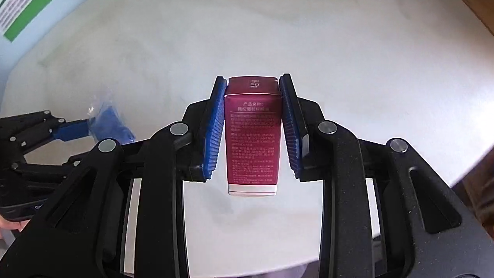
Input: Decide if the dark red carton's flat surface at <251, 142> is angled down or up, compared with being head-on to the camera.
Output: down
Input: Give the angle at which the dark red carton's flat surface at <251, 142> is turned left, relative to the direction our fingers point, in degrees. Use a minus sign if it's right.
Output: 7
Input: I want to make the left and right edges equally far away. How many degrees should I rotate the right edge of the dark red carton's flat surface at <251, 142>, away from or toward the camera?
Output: turn it 7 degrees away from the camera
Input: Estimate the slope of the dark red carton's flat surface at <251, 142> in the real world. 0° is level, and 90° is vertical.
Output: 32 degrees
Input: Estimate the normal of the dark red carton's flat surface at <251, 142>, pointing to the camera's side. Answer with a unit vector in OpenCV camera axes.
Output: [-0.13, 0.36, -0.93]
